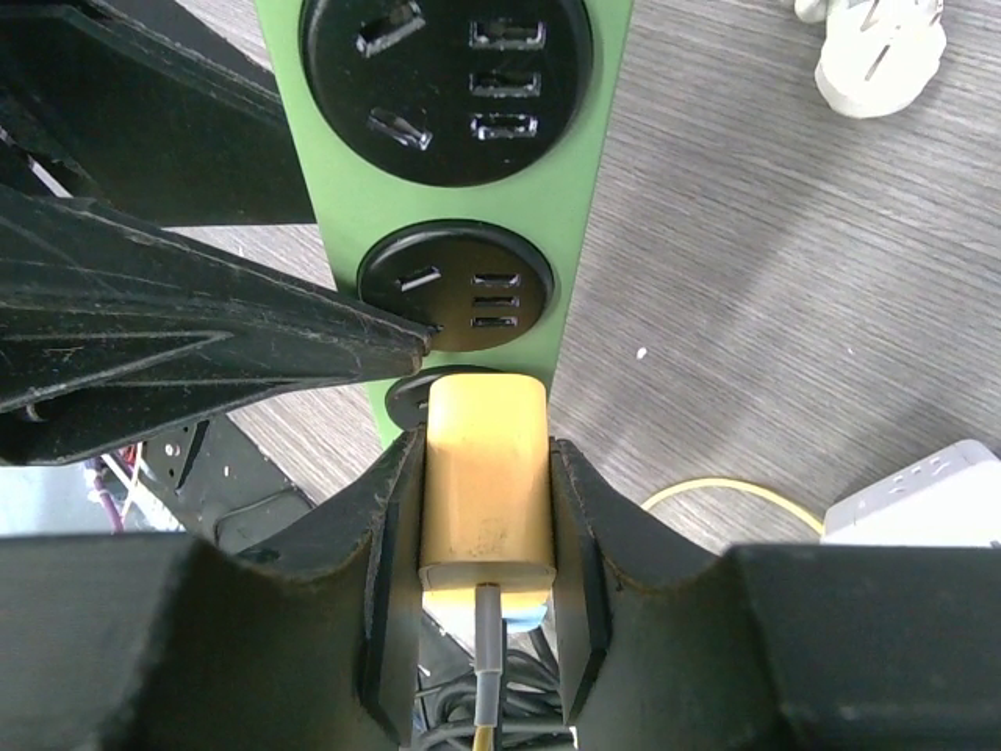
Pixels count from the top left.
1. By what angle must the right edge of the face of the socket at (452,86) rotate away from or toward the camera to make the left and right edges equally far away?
0°
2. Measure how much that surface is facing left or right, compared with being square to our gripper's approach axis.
4° right
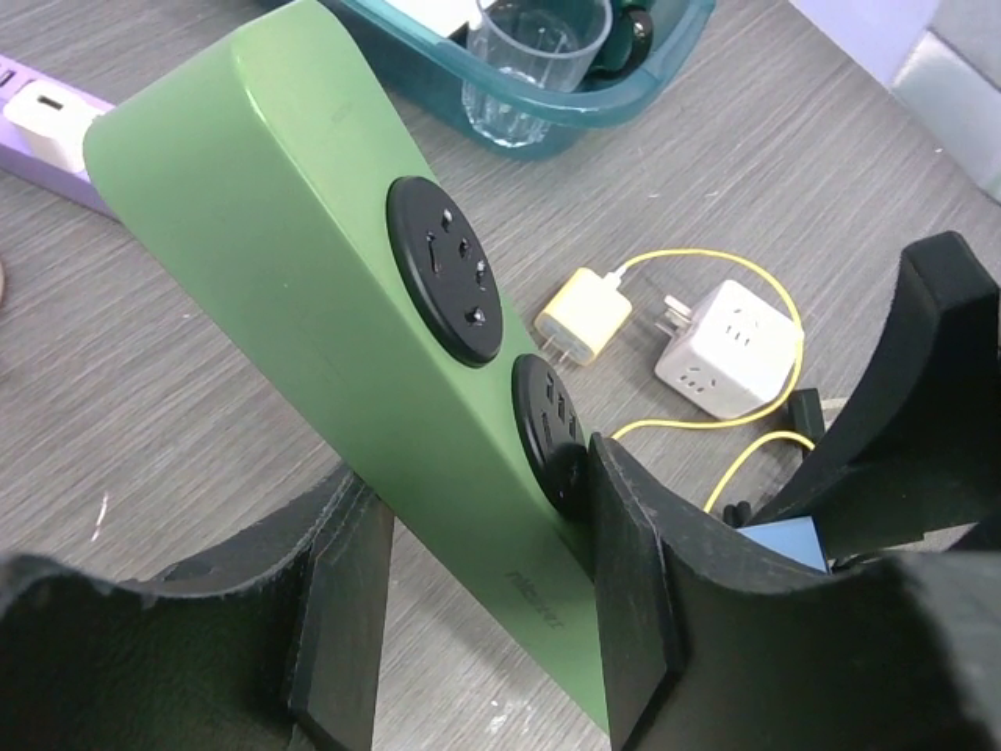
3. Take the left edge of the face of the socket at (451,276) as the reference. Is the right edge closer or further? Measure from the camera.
further
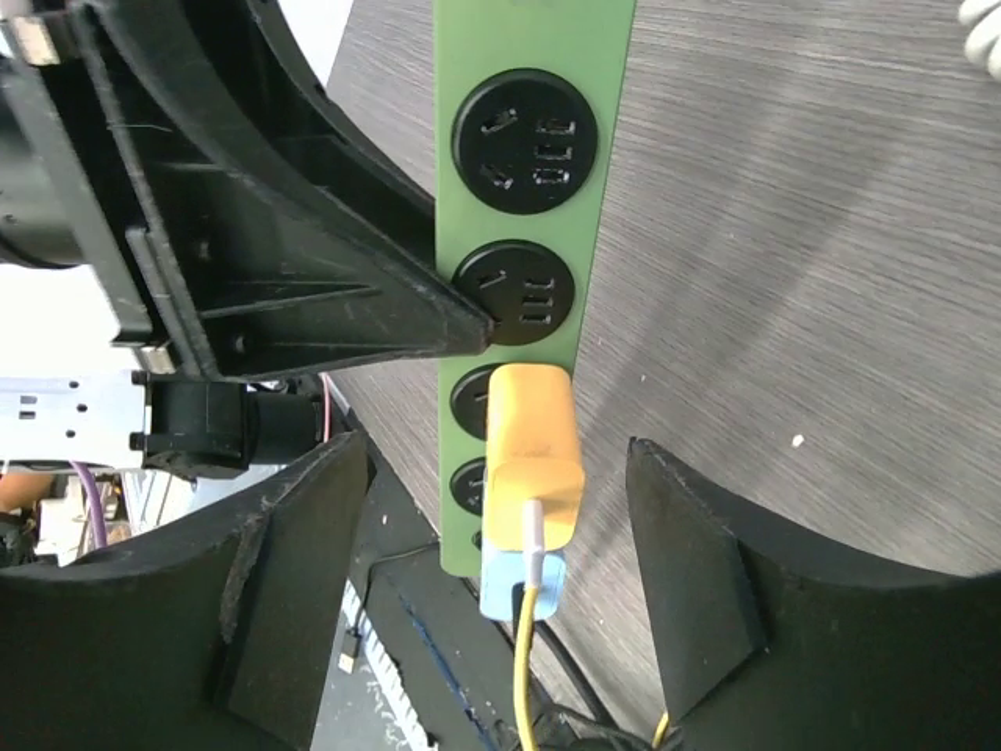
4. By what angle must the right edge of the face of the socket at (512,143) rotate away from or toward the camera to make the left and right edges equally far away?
turn it 2° toward the camera
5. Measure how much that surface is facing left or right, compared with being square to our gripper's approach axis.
1° right
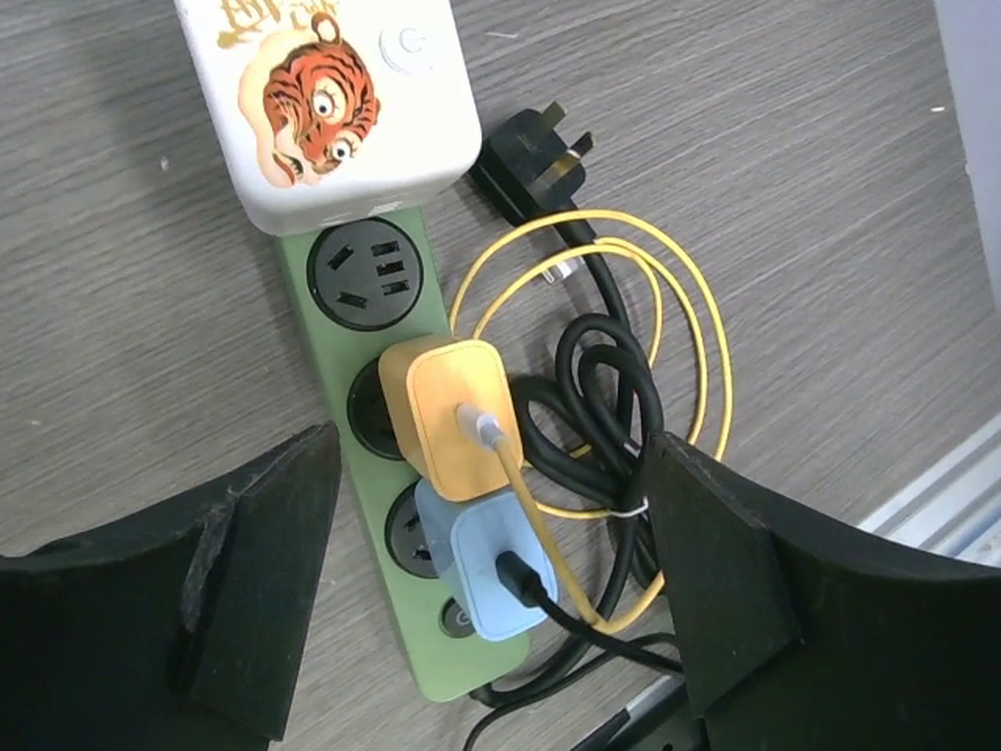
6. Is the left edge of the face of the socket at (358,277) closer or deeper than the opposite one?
closer
